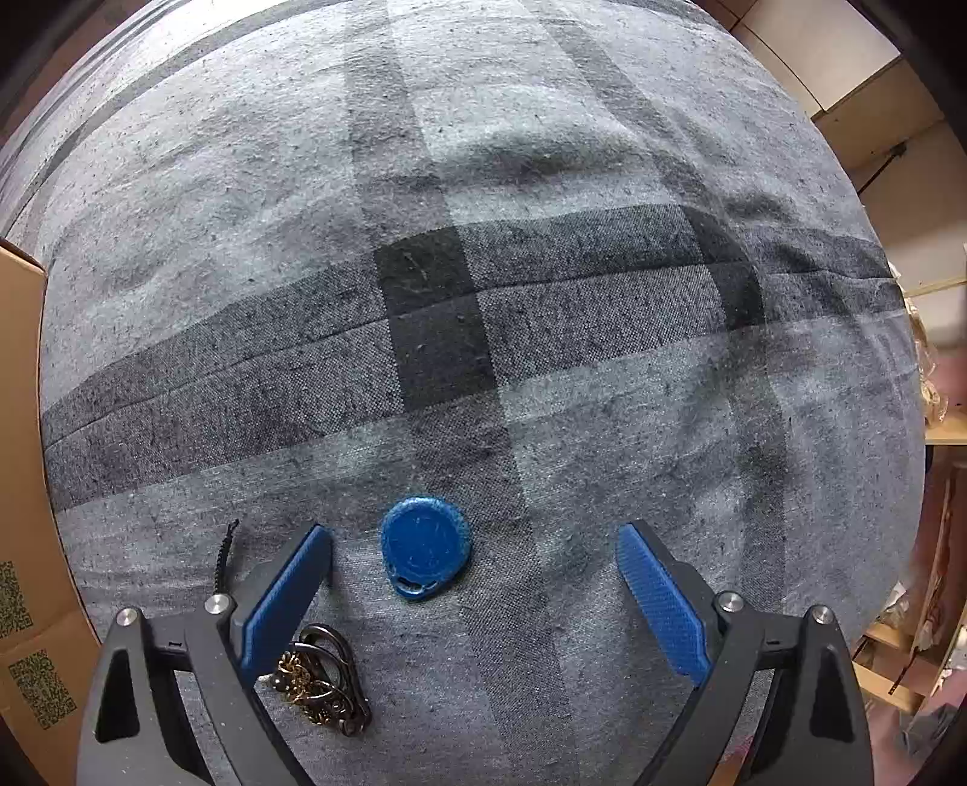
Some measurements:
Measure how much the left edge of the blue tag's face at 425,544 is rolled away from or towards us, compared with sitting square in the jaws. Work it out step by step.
Normal (right, down, forward): (0.06, -0.09, -0.99)
Line between the fingertips: (1.00, 0.00, 0.02)
Result: 2° towards us.
